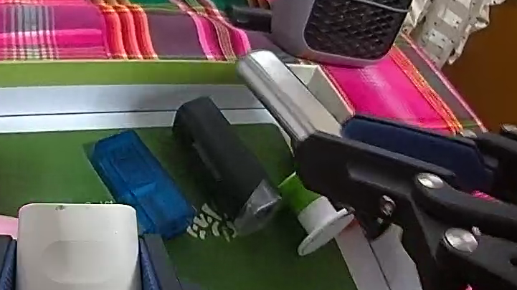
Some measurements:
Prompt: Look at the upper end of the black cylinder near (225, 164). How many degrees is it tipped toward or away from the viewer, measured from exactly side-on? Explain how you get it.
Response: Ends: upper (183, 103); lower (266, 225)
Axis, lower to upper (right, down, forward): [-0.56, -0.73, 0.39]
Result: 24° away.

